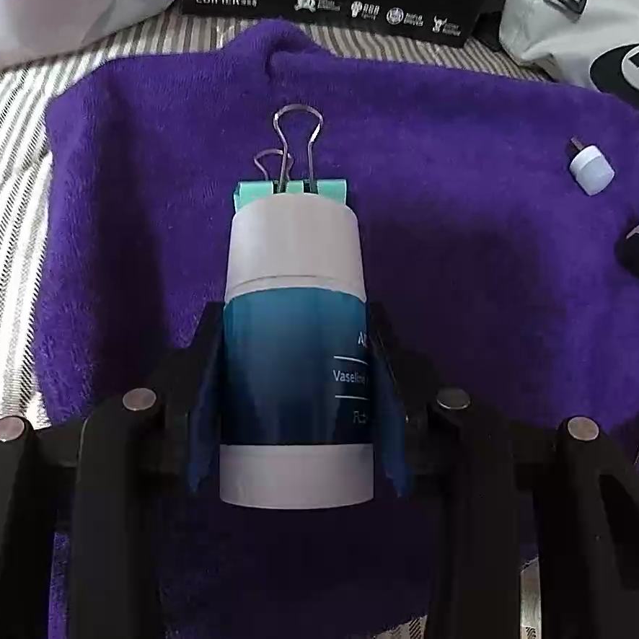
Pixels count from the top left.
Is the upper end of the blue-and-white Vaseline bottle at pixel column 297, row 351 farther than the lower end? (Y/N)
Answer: Y
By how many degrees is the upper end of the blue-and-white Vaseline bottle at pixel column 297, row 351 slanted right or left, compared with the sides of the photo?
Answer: Left by 1°.
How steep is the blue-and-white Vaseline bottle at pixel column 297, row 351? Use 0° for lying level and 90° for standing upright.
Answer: 6°.
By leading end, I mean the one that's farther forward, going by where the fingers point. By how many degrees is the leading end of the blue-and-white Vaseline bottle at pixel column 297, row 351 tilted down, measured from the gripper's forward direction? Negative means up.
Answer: -44
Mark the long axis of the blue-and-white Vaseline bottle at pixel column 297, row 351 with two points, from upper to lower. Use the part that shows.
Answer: column 294, row 192 and column 300, row 509
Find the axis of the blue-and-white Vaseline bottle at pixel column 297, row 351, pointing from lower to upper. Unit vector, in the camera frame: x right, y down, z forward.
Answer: (-0.04, -0.96, 0.26)
